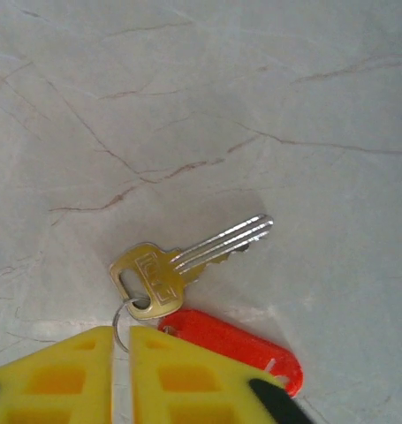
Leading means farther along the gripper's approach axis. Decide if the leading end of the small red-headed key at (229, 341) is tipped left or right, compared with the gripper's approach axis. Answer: Left
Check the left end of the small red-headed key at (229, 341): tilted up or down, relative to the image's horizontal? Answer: Up
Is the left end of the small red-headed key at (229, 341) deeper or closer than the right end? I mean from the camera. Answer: Closer
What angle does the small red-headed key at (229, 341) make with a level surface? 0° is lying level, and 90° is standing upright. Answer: 0 degrees
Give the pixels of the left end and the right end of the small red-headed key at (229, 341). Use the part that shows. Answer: (163, 314) and (305, 372)
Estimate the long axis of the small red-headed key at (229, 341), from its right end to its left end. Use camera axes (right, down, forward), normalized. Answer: [-0.93, -0.35, -0.11]
